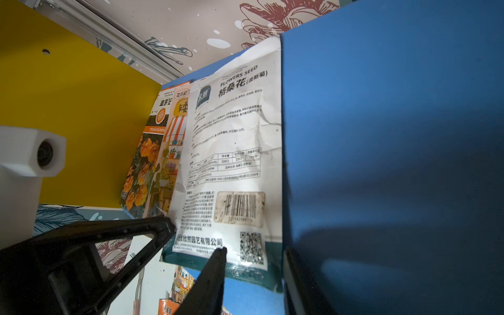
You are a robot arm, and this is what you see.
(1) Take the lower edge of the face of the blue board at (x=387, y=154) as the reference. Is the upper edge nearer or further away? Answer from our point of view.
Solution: Further away.
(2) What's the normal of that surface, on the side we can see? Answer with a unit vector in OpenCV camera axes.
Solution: (-0.61, -0.27, -0.74)
